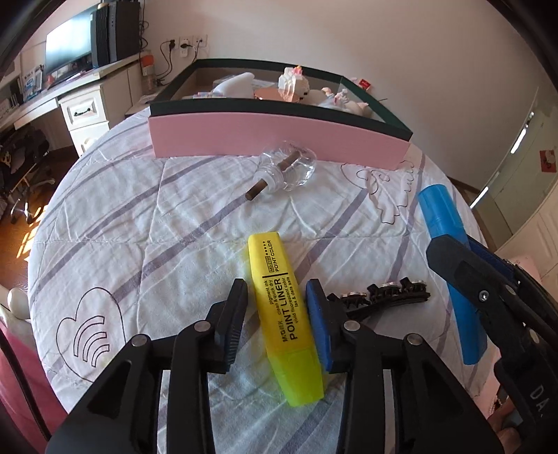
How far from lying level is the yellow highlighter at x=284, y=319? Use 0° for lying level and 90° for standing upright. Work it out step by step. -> Ends: lower x=307, y=403; upper x=262, y=232
Axis, upper to lower (right, down, forward): x=0.24, y=0.75, z=-0.61
Up: x=0.19, y=-0.61, z=-0.77
Result: 3 degrees
